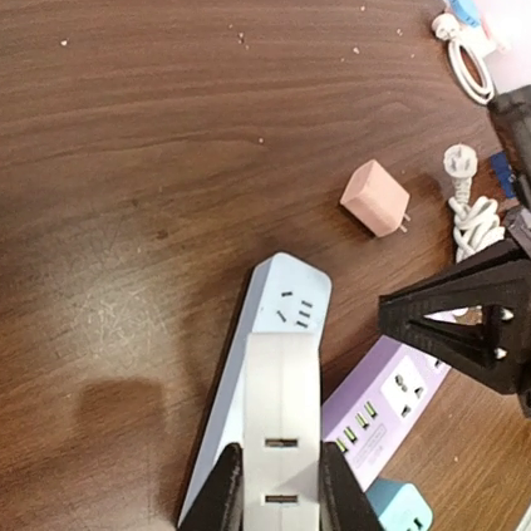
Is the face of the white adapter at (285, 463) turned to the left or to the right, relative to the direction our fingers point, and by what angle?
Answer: 1° right
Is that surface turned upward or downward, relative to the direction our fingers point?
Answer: Up
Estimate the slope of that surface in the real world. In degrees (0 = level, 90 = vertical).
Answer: 30°
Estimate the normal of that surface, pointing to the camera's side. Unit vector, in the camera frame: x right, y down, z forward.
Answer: (-0.01, -0.29, -0.96)
